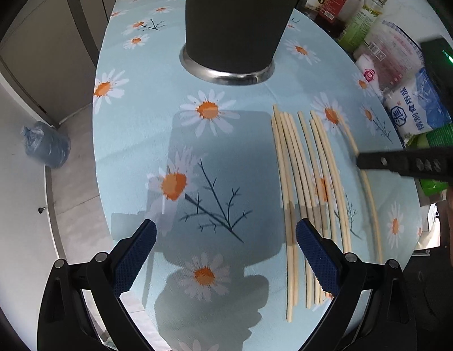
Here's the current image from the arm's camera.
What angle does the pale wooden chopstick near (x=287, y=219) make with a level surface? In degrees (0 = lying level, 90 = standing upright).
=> 0°
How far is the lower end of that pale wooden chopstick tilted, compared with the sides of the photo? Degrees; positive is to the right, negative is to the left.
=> 5
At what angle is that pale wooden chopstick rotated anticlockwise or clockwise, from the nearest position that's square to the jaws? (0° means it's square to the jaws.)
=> anticlockwise by 4°
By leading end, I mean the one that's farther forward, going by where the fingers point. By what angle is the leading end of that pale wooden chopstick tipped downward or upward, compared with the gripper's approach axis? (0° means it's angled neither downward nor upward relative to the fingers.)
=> upward by 59°
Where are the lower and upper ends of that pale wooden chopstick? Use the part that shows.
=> (x=289, y=322) and (x=272, y=116)
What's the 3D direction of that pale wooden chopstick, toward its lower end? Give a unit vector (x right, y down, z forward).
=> x=0.06, y=0.96, z=-0.26
